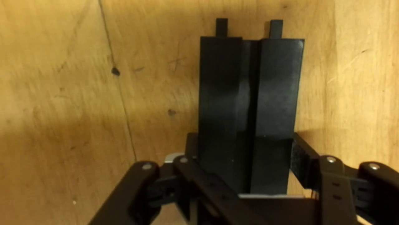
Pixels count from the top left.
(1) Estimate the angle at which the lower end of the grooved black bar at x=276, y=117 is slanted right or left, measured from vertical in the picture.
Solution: Left by 5 degrees.
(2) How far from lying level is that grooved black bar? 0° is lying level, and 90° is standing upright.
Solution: 2 degrees.
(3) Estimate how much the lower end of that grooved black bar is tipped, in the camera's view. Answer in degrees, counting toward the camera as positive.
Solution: -15
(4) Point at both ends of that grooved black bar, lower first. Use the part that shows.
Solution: x=269, y=196 and x=283, y=38
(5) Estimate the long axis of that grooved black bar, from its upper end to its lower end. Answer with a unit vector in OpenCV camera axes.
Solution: x=-0.01, y=0.97, z=0.22
